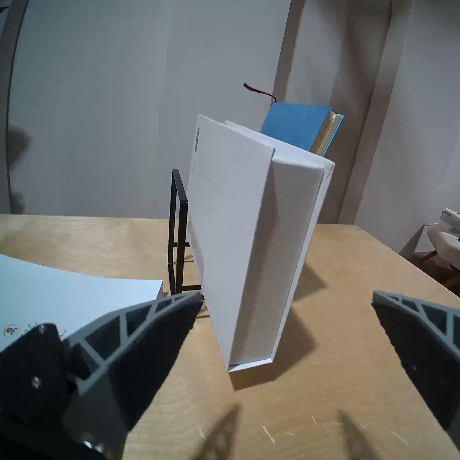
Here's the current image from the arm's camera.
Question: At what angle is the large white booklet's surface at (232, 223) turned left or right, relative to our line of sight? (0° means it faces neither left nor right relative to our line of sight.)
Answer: 72 degrees left

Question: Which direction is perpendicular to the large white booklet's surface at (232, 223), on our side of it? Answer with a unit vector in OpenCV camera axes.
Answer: x=-0.95, y=-0.02, z=-0.30

